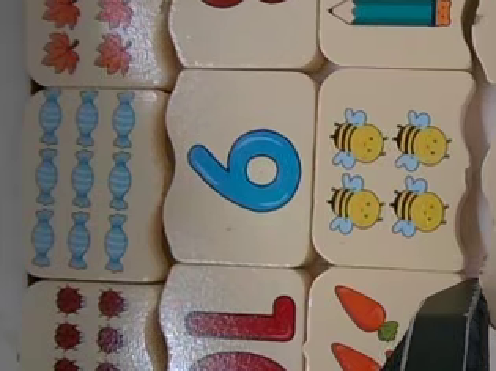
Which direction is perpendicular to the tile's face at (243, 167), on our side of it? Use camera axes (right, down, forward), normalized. x=-0.45, y=-0.05, z=-0.89
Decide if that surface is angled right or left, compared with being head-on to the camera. left
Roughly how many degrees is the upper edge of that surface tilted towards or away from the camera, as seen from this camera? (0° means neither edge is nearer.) 5 degrees away from the camera
